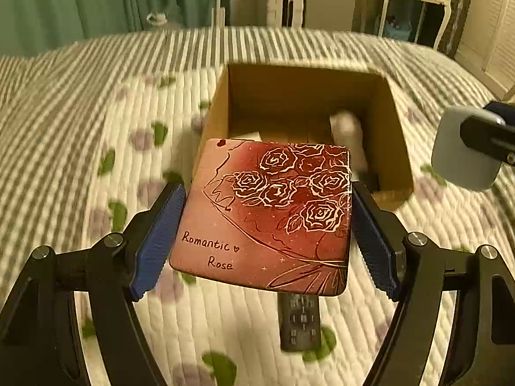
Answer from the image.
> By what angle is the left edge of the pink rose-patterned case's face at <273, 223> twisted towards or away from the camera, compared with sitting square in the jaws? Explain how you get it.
Normal (right, down, forward): [-0.08, -0.42, -0.91]
Line between the fingertips: [1.00, 0.01, -0.01]
Result: 4° away.
